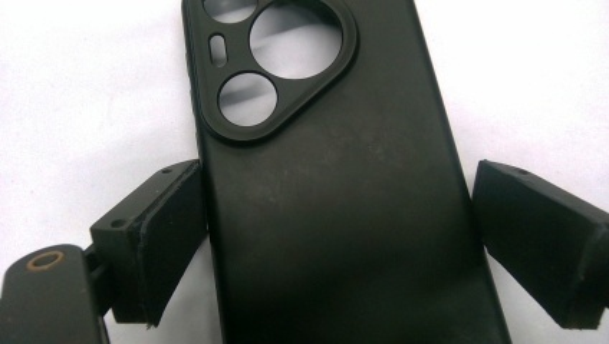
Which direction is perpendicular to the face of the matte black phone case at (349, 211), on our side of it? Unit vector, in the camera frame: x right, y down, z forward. [-0.03, -0.17, -0.98]
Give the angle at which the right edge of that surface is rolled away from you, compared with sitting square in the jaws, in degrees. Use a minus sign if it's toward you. -2
